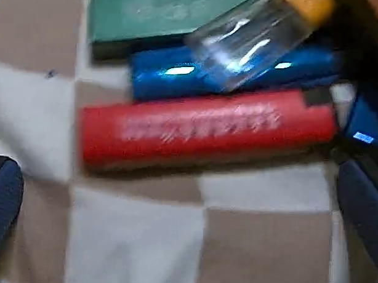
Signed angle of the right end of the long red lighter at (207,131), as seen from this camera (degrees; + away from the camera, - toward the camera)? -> 5
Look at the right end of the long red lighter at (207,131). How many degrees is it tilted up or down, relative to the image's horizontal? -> Up by 6 degrees.
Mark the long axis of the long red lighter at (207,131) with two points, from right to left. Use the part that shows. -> (337,114) and (77,141)
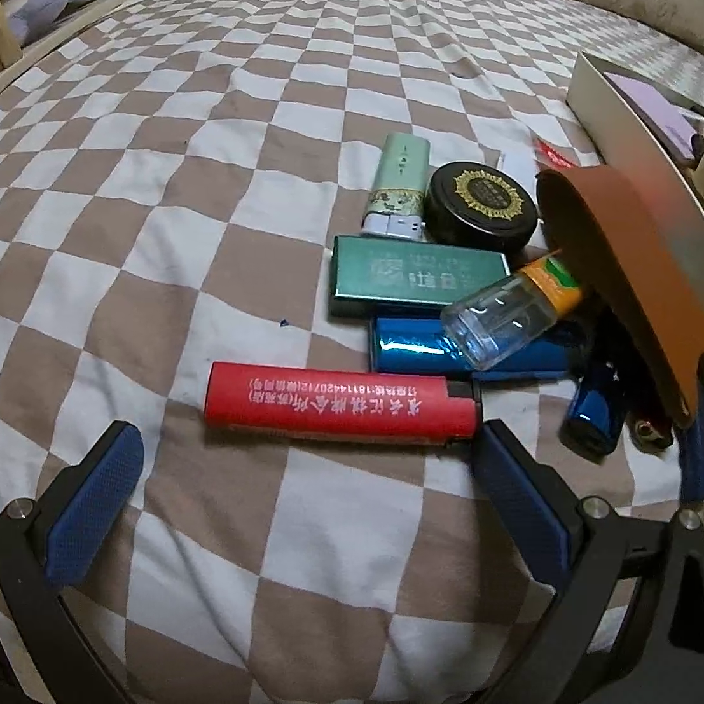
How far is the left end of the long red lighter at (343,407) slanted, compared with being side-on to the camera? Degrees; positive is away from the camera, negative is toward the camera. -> -4
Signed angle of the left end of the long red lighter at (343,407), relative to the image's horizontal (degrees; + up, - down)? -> 4
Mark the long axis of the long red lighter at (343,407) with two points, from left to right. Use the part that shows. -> (205,394) and (482,412)
